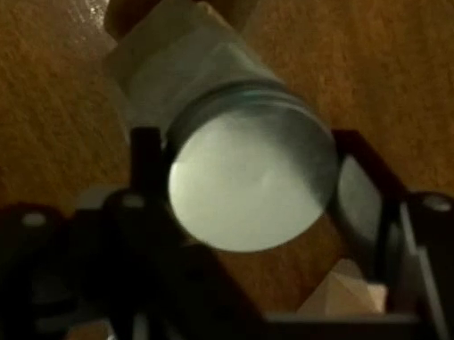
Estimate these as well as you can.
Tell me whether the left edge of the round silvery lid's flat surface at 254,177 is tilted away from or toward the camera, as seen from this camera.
toward the camera
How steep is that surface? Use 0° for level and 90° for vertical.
8°
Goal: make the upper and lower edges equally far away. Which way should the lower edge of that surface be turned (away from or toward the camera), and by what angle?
turn it 31° toward the camera
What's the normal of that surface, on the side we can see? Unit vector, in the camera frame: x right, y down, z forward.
(0.24, 0.48, -0.84)
